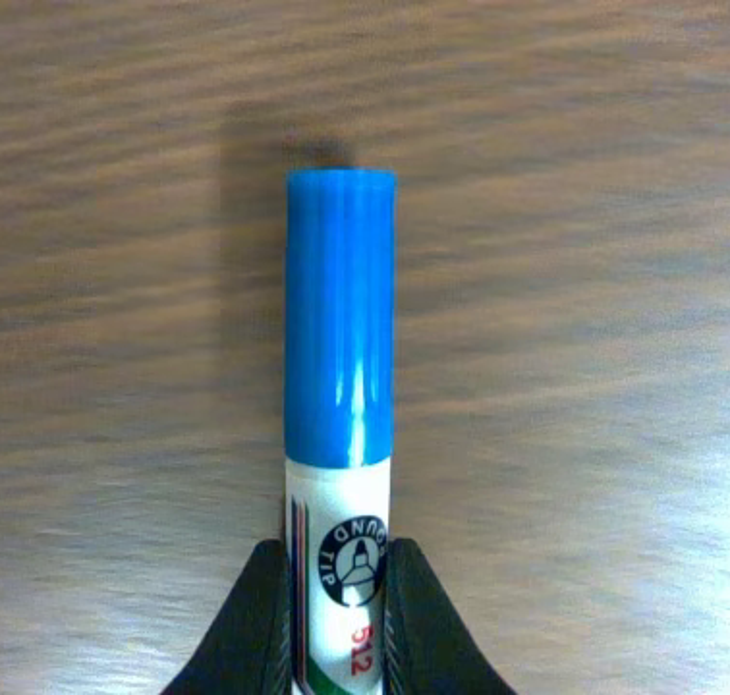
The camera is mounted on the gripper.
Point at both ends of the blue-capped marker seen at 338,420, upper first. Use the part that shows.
339,168 and 336,693

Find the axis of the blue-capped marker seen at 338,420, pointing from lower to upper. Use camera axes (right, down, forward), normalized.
x=0.01, y=-1.00, z=-0.07

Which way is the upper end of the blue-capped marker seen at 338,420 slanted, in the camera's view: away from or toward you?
toward

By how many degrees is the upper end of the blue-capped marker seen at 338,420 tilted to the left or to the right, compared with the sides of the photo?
0°

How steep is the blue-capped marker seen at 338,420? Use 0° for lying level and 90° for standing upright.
6°

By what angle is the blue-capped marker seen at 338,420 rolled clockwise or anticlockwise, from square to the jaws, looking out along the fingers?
0°

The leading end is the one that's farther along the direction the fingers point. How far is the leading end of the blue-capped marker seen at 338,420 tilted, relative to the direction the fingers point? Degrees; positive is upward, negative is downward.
68

